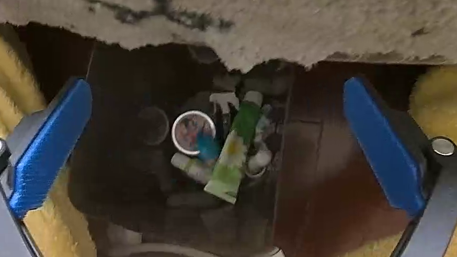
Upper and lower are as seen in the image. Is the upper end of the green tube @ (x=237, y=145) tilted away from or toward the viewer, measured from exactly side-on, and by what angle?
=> Away by 3 degrees
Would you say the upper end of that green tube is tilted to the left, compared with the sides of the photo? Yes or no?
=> No
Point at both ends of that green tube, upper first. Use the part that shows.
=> (x=254, y=91) and (x=218, y=199)
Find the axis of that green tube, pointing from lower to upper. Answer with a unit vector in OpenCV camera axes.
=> (0.30, -0.95, 0.10)
